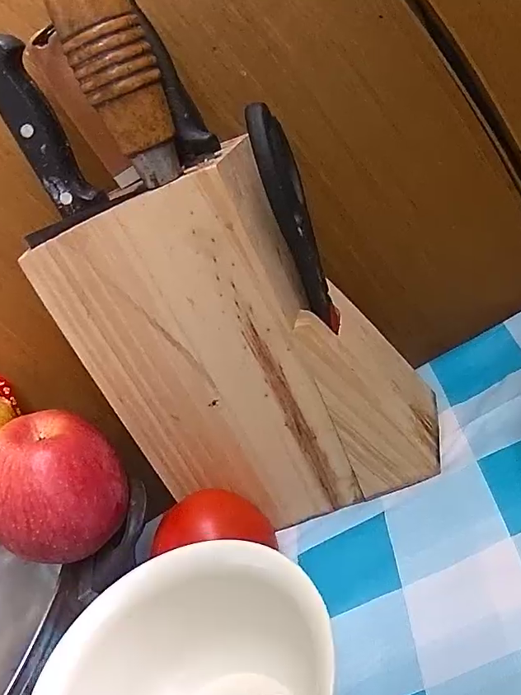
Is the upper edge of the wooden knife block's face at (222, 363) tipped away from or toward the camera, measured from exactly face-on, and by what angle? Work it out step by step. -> Normal (right, down, forward): (-0.17, 0.51, -0.84)
Result: Toward the camera by 33°
